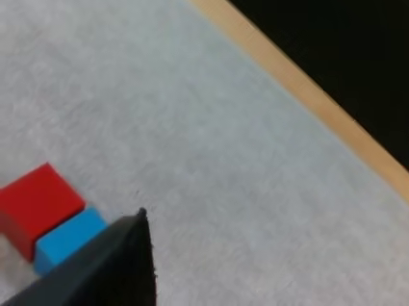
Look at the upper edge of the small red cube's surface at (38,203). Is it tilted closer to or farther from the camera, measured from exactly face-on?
farther

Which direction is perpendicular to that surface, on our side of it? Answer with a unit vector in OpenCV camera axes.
x=0.22, y=-0.52, z=-0.83

